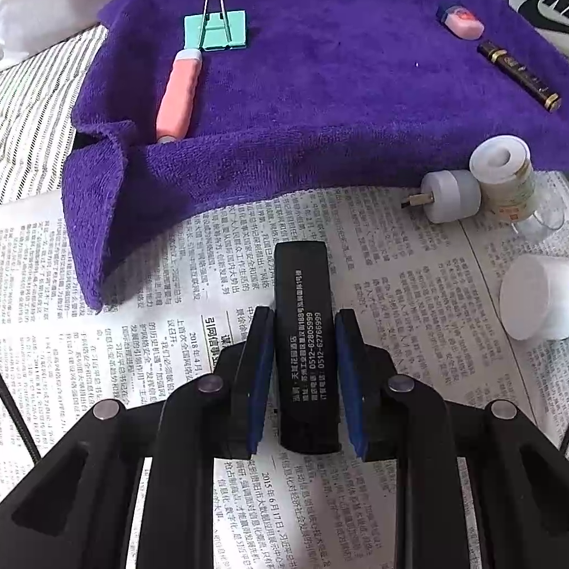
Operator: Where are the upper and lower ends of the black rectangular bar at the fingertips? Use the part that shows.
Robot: (302, 240) and (310, 455)
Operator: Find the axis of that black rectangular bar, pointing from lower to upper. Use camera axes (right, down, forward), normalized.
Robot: (-0.01, -0.94, 0.34)
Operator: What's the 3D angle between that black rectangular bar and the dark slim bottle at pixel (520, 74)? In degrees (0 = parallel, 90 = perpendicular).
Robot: 34°.
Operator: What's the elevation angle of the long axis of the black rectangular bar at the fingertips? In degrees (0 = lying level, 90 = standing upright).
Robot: 3°.
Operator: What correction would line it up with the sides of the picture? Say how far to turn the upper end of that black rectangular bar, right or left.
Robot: Turn it right by 2°.
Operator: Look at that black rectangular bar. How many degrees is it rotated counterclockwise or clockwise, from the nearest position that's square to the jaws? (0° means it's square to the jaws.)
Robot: Counterclockwise by 3°.
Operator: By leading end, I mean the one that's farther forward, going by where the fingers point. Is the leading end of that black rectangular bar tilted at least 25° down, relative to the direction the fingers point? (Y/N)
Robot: N
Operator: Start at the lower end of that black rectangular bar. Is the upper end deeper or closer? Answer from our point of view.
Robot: Deeper.
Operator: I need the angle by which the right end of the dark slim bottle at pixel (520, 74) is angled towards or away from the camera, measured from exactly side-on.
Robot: Towards by 12°.
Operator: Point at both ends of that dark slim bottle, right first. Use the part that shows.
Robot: (558, 109) and (480, 42)
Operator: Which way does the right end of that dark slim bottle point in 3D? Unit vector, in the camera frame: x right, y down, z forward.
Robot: (0.56, 0.79, -0.24)
